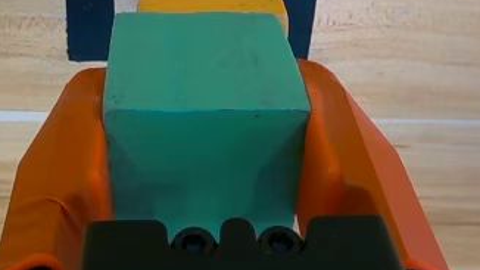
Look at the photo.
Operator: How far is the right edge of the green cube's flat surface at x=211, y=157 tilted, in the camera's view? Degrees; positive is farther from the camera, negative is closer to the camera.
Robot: 5
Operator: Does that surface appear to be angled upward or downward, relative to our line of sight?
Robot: downward
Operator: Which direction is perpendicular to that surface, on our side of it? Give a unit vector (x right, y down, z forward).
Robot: [0.11, 0.62, -0.78]
